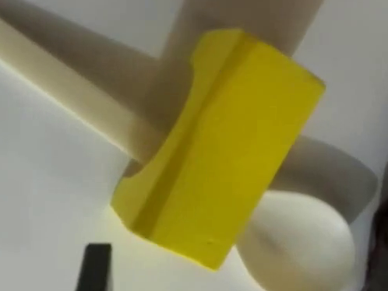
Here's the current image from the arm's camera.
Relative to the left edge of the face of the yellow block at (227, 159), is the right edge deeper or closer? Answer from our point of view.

deeper

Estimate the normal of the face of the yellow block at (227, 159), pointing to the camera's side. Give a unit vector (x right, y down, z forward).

[0.28, 0.13, -0.95]

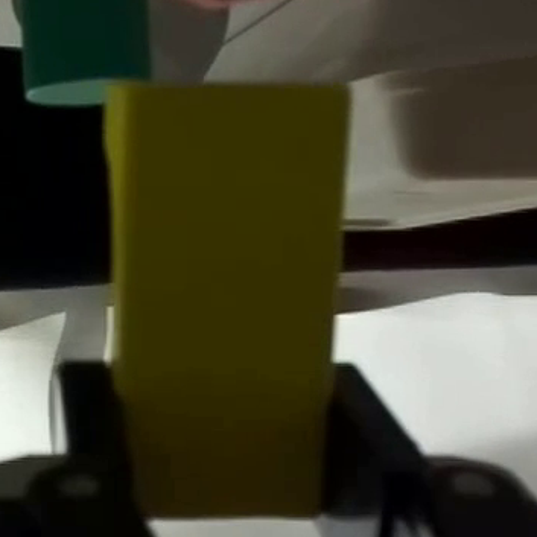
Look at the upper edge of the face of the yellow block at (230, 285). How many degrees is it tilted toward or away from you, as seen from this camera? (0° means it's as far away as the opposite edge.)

11 degrees toward

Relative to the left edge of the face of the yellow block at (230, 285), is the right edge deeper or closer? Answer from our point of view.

deeper

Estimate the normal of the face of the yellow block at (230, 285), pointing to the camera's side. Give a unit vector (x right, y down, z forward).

[0.19, 0.18, -0.97]

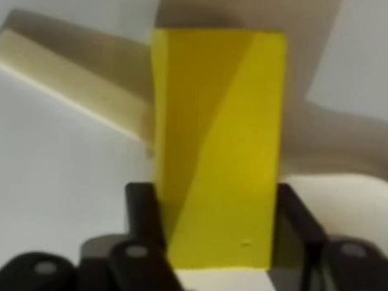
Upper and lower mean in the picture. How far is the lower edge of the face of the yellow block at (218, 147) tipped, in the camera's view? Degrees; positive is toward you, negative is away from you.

-4

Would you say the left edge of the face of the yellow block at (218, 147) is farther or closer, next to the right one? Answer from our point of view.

closer

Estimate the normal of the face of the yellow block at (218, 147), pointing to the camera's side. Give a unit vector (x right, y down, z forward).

[0.17, 0.07, -0.98]

